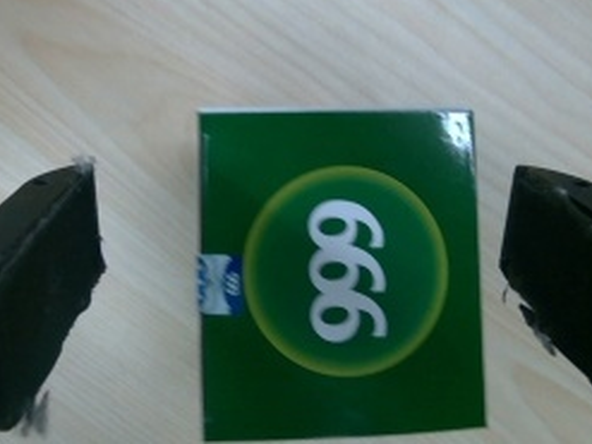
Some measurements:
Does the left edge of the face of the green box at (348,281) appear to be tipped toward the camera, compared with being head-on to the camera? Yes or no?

yes

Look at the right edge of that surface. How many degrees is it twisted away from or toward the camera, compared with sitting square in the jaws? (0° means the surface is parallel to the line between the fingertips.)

away from the camera by 3 degrees

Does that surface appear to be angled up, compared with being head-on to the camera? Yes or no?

no

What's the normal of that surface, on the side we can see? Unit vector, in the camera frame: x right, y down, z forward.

(0.15, 0.08, -0.99)

